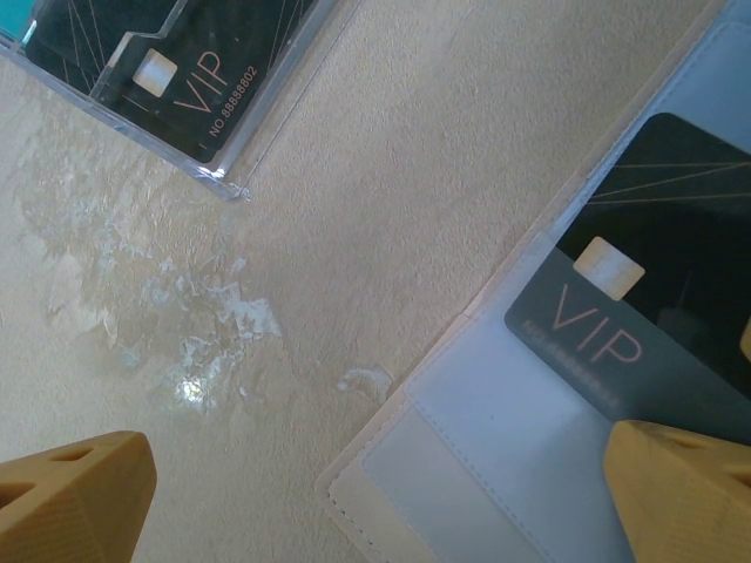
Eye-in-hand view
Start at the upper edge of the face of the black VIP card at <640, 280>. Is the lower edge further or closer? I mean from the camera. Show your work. Normal (right, down, forward): [-0.46, -0.24, -0.85]
Result: closer
